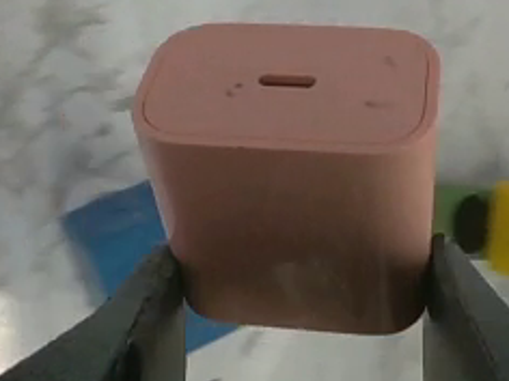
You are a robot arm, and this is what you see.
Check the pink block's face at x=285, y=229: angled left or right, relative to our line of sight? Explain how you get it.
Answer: Normal (right, down, forward): x=-0.20, y=0.74, z=-0.64
Result: Left.
